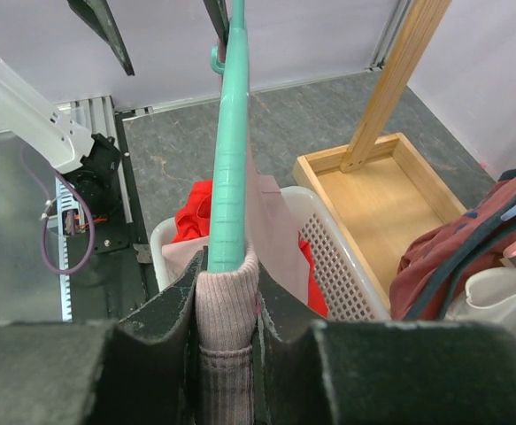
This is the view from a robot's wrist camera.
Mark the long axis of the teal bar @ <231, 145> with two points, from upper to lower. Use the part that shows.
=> <241, 0> and <223, 272>
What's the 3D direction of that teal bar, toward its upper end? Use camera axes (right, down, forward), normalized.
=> x=0.00, y=-0.81, z=0.59
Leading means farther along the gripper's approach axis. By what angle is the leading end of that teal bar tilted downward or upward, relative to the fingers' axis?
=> up by 5 degrees
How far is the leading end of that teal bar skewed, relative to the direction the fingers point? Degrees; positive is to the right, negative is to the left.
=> 3
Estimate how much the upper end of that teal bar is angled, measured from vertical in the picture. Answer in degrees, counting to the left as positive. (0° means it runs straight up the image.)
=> -4
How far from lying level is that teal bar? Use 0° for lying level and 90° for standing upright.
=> 2 degrees
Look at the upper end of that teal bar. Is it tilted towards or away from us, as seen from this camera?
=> away
